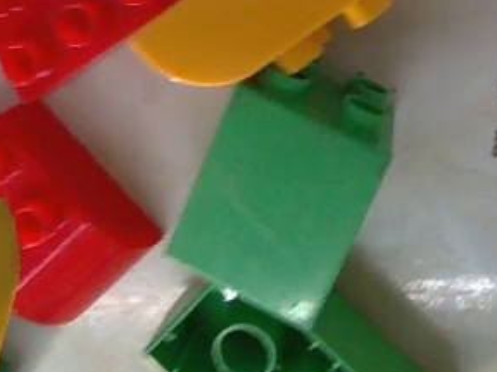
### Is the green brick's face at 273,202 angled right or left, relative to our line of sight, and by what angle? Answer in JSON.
{"direction": "left", "degrees": 11}

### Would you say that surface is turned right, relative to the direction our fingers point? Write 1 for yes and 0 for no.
0

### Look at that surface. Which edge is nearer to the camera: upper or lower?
the upper edge

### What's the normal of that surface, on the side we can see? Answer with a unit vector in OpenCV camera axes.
(-0.21, 0.36, -0.91)

